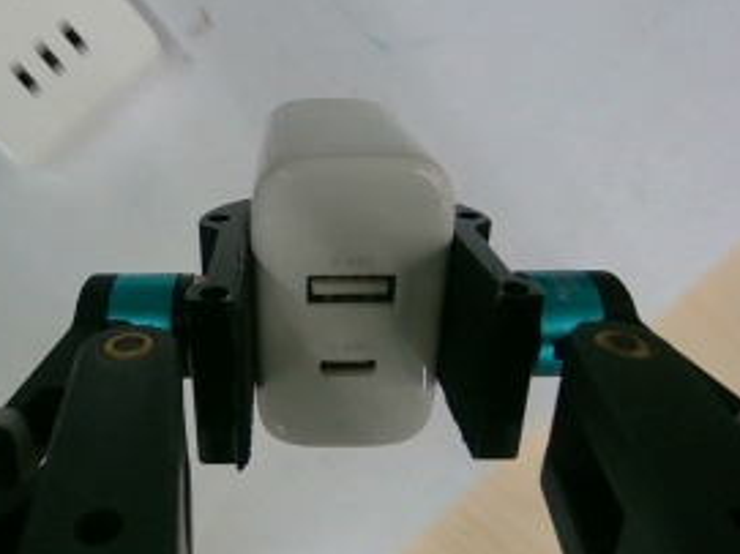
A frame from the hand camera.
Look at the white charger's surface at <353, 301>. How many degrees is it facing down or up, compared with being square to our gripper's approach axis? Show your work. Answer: Normal (right, down, forward): [0.16, 0.36, -0.92]
Fingers: [-0.15, -0.35, 0.93]
Result: 0 degrees.
